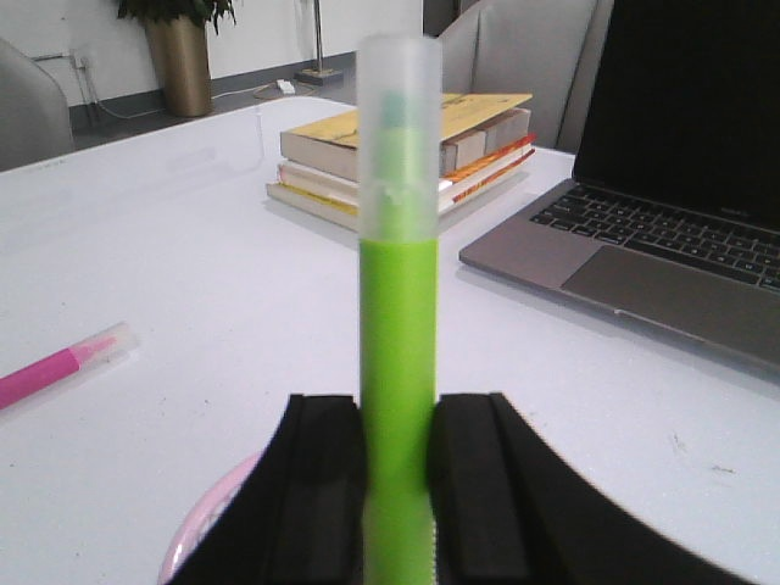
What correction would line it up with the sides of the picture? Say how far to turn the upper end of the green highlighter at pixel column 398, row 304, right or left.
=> turn it 1 deg left
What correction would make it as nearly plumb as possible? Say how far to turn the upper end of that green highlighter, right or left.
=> 0 deg
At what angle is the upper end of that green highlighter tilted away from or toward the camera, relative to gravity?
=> 20 deg away
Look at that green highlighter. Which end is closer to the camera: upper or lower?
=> upper
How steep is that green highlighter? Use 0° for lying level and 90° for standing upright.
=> 70 deg
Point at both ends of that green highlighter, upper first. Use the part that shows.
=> column 401, row 35 and column 395, row 584
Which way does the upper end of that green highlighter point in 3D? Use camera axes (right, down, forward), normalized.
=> x=0.01, y=-0.97, z=-0.22
